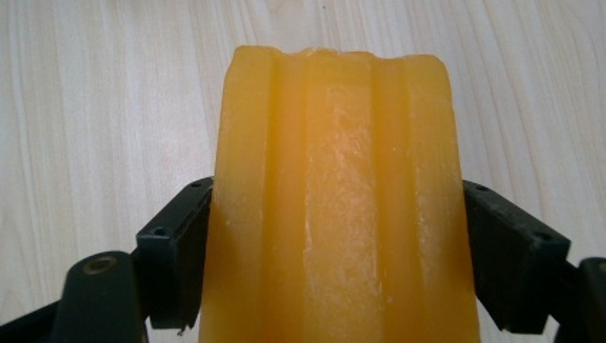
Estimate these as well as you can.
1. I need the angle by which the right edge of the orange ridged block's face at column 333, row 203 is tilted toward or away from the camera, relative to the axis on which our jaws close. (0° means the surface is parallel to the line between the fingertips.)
1 degree toward the camera
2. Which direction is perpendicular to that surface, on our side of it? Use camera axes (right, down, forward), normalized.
[-0.01, -0.21, -0.98]
